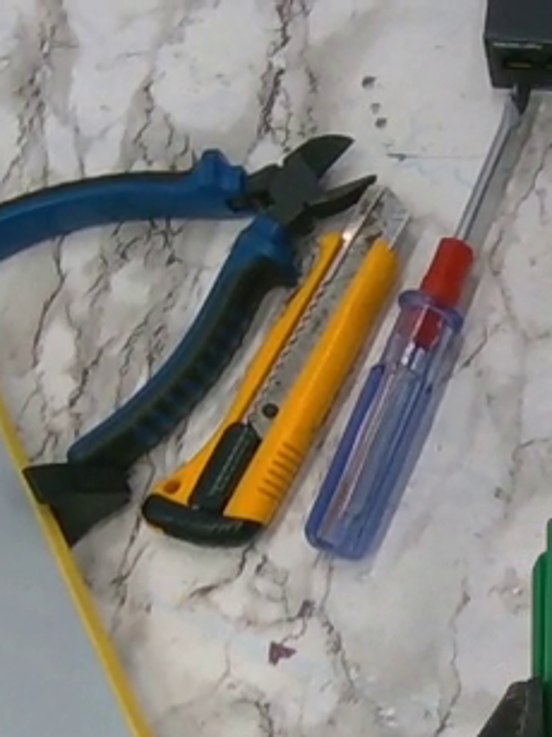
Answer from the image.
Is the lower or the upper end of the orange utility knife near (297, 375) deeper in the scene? Upper.
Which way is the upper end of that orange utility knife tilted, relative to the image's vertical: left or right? Right.
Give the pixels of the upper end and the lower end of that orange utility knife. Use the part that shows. (395, 197) and (201, 551)
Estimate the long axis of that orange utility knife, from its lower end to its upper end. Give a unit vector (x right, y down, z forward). [0.47, -0.84, 0.27]
